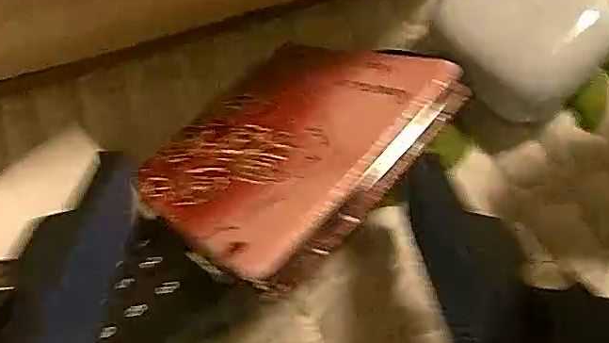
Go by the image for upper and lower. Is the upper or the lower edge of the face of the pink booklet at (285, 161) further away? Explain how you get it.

Normal (right, down, forward): (-0.41, -0.69, -0.59)
Result: upper

